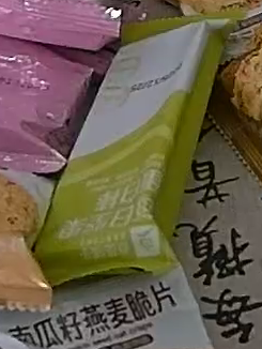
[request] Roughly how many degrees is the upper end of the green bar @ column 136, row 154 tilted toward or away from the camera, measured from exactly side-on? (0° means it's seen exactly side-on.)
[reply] Away from the camera by 47 deg.
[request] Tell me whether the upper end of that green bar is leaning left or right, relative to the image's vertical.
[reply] Right.
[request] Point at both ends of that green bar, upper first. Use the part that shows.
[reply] column 188, row 8 and column 83, row 298
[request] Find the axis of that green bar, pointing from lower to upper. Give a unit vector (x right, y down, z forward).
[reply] [0.25, -0.69, 0.68]
